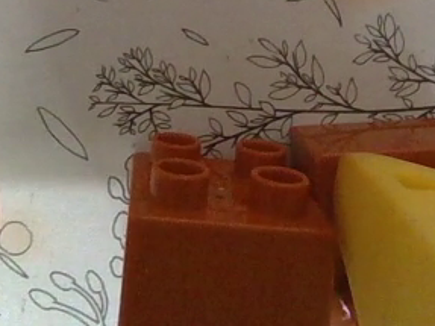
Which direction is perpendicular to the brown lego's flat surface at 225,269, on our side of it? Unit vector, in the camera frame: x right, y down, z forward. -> (0.09, 0.32, -0.94)
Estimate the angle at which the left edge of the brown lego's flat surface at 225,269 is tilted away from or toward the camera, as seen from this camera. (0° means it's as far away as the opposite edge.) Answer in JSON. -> {"direction": "toward", "degrees": 6}
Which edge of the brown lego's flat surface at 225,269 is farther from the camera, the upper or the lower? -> the lower edge
